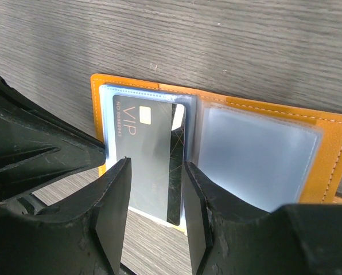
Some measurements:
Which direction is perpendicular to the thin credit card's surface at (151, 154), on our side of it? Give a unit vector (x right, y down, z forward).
(-0.46, 0.29, -0.84)
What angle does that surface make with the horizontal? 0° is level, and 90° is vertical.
3°
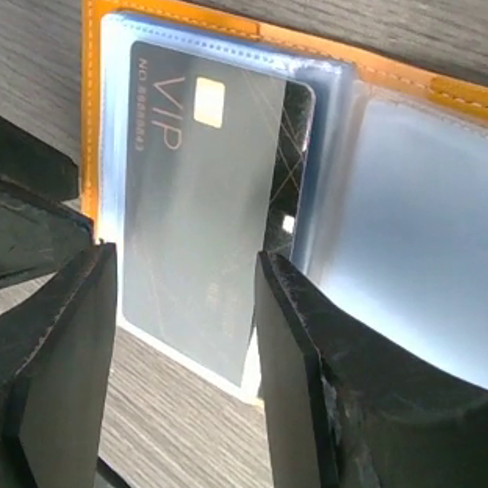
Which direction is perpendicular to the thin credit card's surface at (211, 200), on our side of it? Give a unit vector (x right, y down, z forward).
(-0.58, 0.33, -0.75)
